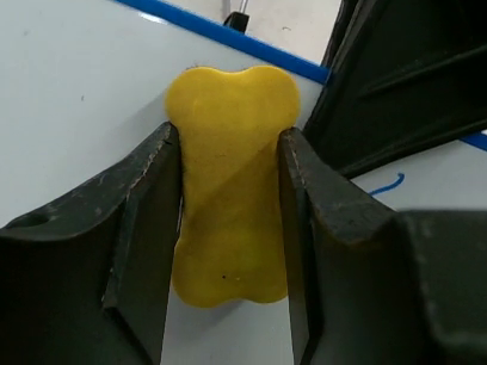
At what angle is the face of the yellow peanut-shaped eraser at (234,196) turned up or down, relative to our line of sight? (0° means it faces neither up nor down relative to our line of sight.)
16 degrees down.

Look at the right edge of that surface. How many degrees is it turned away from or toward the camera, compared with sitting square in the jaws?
5 degrees away.

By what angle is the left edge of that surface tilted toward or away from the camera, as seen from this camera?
3 degrees toward.

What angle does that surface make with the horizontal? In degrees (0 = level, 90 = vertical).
48 degrees.

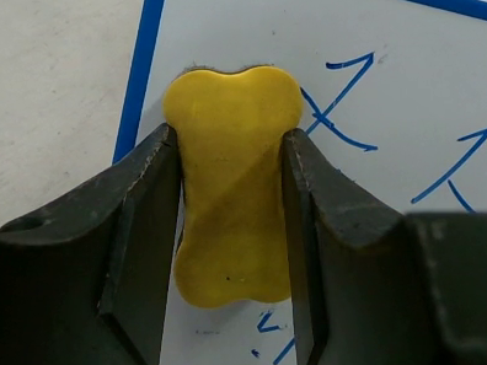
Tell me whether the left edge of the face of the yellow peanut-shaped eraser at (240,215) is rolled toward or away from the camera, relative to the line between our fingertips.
Toward.

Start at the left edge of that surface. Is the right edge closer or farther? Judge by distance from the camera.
Farther.

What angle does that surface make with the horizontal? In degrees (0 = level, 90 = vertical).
48 degrees.

